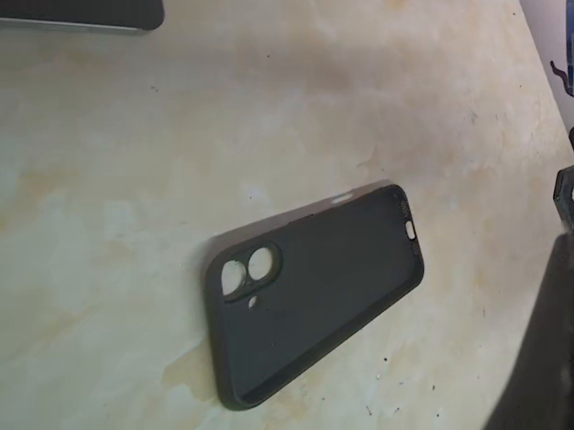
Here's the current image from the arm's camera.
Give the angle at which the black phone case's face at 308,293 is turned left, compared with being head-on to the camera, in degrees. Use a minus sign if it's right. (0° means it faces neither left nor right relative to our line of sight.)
-40
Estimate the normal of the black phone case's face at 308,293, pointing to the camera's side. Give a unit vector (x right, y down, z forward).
[0.60, -0.23, -0.77]
